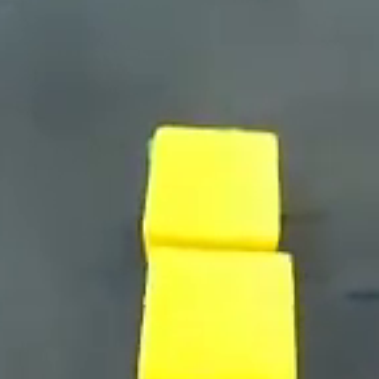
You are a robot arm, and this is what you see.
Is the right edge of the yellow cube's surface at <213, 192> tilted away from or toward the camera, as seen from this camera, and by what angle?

0 deg

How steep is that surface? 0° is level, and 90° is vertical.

2 deg

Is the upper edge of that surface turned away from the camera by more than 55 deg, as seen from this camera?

no

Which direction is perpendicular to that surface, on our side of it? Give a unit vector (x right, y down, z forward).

x=-0.04, y=-0.56, z=-0.83

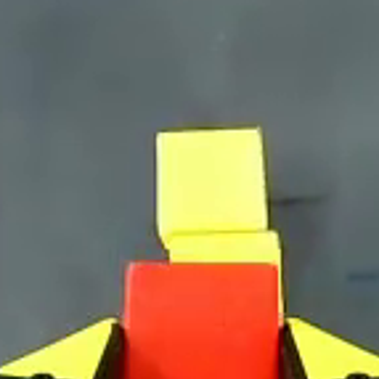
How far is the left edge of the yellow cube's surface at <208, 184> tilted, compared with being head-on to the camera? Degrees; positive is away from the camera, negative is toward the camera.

3

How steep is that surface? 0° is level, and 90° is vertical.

1 deg

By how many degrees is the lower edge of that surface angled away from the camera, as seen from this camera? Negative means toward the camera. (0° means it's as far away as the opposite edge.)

-17

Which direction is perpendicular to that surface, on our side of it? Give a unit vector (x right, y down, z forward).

x=-0.08, y=-0.28, z=-0.96

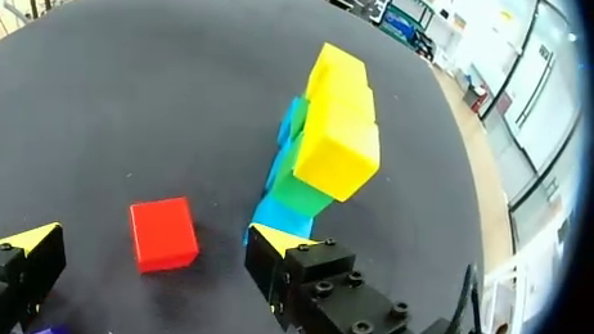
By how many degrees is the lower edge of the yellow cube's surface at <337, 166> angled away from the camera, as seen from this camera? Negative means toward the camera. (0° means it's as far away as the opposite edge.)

43

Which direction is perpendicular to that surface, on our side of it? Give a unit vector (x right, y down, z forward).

x=-0.24, y=0.67, z=-0.70

